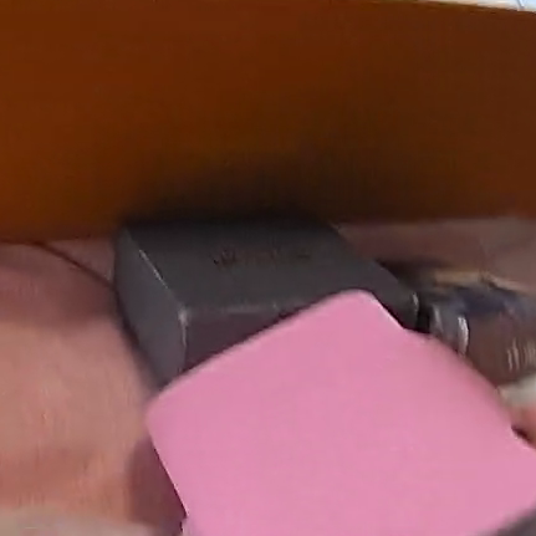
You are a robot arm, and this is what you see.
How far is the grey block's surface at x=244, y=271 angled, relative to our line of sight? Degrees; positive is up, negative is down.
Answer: 62
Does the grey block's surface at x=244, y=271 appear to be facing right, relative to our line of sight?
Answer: yes
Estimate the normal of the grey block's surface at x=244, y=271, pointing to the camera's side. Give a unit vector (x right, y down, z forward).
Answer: x=0.10, y=-0.88, z=-0.46
